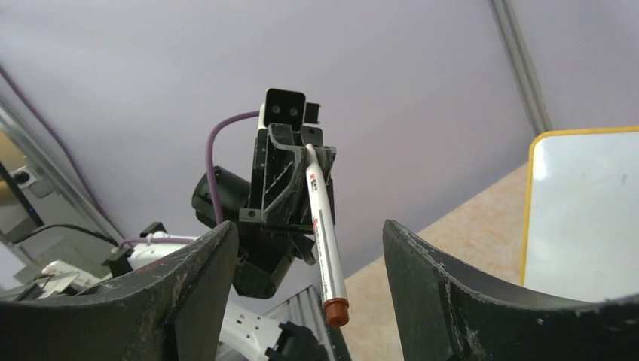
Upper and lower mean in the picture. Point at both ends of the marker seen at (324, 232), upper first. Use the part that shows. (309, 144) and (341, 327)
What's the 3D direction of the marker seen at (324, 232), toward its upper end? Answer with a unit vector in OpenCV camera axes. (-0.11, -0.61, 0.78)
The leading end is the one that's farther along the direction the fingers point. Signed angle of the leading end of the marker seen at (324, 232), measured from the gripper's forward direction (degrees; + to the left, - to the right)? 6
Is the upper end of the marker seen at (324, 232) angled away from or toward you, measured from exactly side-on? Away from me.
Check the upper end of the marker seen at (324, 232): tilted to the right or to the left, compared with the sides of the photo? To the left.
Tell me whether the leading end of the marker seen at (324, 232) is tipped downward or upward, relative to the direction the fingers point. Downward.
